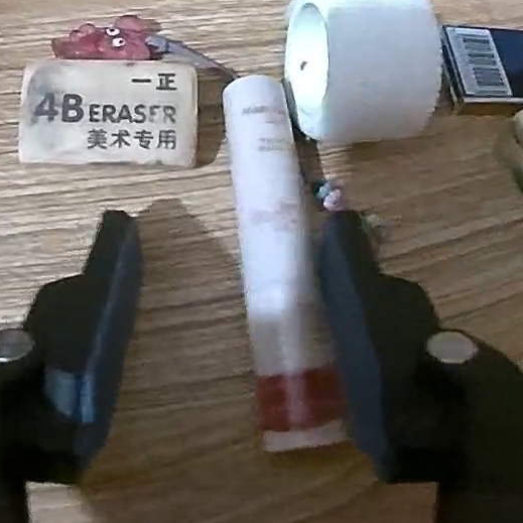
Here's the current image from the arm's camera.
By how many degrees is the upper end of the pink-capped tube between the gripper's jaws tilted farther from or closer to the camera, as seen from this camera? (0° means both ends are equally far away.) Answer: 20° farther
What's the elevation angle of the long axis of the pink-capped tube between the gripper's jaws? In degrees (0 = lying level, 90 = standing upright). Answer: 1°
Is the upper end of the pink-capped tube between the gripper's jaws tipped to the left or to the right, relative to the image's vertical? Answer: left
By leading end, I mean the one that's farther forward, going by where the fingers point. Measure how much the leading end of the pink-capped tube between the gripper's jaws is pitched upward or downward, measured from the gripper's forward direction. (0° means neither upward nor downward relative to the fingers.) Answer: 38° up
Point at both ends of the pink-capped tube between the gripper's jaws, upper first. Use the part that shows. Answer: 251,75 and 305,449
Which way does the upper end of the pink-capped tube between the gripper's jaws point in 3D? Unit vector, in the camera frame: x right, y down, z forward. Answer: x=-0.12, y=-0.94, z=0.32
